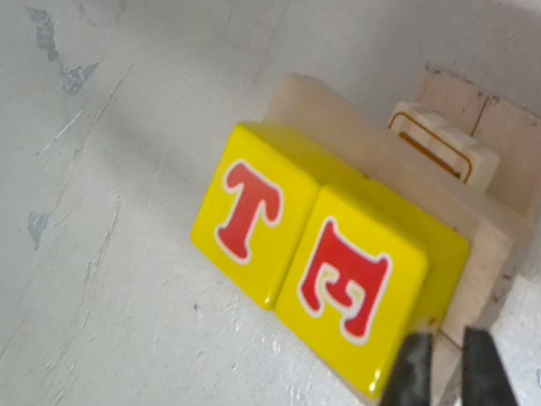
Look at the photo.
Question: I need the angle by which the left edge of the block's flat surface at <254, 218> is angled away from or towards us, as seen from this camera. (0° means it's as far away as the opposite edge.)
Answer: 44 degrees away.

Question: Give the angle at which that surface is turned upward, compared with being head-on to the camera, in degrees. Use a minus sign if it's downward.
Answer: -5

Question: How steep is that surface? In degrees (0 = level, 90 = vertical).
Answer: 0 degrees.

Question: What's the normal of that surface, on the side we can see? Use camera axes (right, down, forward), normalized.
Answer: (-0.67, 0.05, -0.74)

